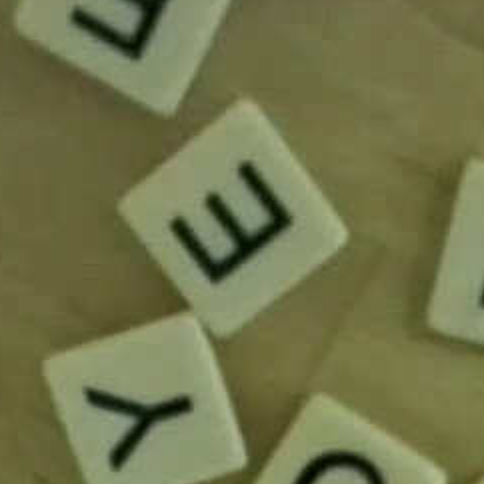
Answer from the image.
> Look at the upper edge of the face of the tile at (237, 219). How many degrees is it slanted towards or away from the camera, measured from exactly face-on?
Towards the camera by 4°.
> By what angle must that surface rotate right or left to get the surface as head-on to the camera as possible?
Turn it right by 4°.
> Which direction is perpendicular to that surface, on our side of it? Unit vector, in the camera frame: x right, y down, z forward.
[-0.06, 0.09, -0.99]
